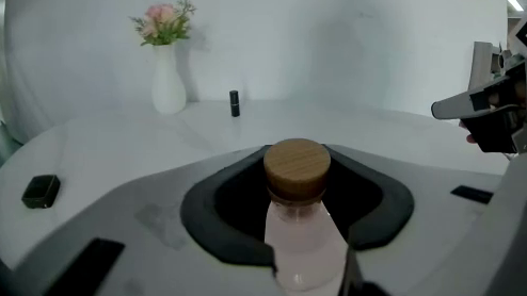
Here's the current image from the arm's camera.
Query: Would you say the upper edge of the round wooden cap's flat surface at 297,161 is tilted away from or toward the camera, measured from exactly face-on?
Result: away
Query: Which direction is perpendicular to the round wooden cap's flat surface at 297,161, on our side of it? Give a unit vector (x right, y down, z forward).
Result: [-0.04, -0.65, -0.76]
